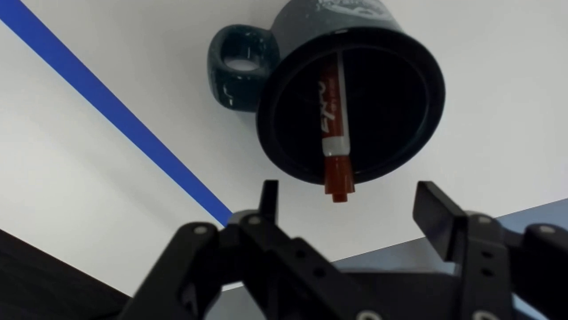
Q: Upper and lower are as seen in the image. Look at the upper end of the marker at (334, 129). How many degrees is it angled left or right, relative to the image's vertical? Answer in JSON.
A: {"direction": "left", "degrees": 4}
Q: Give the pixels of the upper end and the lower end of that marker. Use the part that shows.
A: (329, 53) and (340, 202)
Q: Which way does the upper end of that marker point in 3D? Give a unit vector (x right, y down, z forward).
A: (-0.07, -1.00, 0.01)
